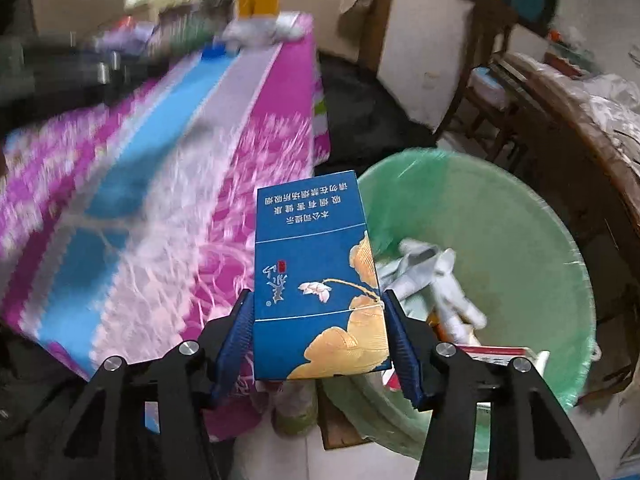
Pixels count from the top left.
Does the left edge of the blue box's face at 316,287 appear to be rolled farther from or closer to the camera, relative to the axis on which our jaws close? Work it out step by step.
Normal (right, down, forward): (-0.17, -0.48, -0.86)
Line between the fingertips: (1.00, 0.00, 0.01)
Result: farther

